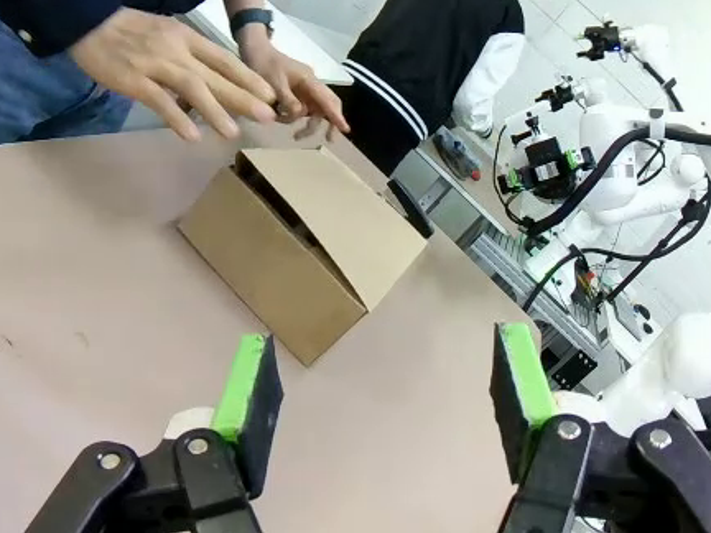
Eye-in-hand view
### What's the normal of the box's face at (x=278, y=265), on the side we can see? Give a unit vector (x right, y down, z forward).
x=-0.25, y=0.26, z=-0.93

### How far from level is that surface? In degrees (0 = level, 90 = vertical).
87°

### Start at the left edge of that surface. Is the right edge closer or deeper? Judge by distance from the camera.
Closer

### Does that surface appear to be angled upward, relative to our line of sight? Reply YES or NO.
NO

